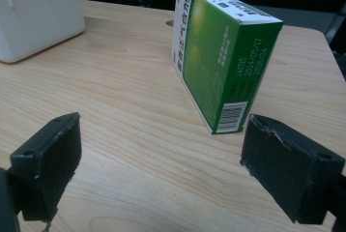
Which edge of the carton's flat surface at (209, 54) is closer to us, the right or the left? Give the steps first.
Normal (right, down, forward): x=-0.96, y=0.12, z=-0.25
Result: right

